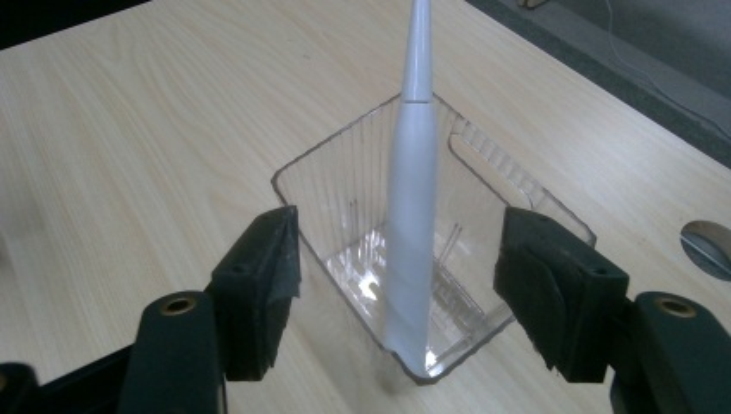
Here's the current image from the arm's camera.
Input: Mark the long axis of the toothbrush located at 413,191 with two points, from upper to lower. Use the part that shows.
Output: 421,0 and 405,373
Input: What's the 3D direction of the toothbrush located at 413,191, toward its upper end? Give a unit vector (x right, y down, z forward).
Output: x=0.02, y=-0.99, z=-0.17
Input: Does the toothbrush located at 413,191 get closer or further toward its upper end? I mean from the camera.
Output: Closer.
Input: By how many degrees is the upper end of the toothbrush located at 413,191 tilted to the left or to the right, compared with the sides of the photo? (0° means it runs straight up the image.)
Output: 2° to the right.
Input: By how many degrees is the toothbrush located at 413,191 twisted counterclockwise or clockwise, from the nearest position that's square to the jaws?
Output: 1° clockwise.
